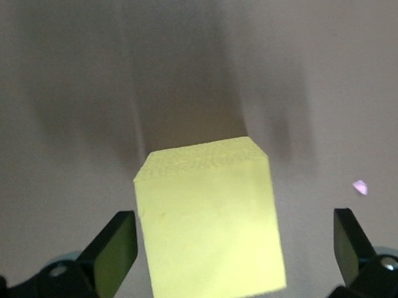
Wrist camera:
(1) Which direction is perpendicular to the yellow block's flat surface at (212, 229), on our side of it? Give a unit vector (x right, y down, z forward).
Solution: x=0.03, y=0.15, z=-0.99
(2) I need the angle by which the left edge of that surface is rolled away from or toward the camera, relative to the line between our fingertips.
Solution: 11° toward the camera
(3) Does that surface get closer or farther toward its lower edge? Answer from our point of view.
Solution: farther
